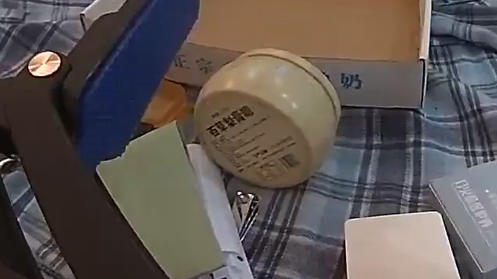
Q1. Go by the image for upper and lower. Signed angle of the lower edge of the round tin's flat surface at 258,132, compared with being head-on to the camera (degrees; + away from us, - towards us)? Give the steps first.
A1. Normal (right, down, forward): x=-0.41, y=0.56, z=-0.72
Result: 37

